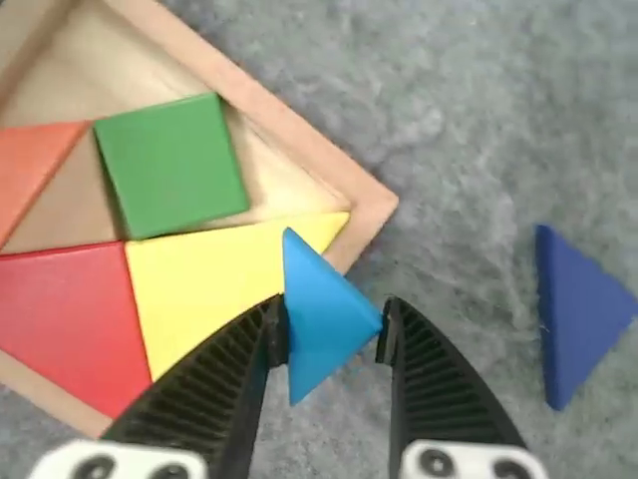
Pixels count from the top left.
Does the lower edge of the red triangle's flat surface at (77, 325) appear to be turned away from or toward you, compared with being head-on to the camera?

away from me

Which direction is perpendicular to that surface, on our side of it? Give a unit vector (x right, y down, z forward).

x=0.07, y=0.15, z=-0.99

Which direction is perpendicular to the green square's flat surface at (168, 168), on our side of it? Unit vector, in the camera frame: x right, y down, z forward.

x=0.07, y=0.14, z=-0.99

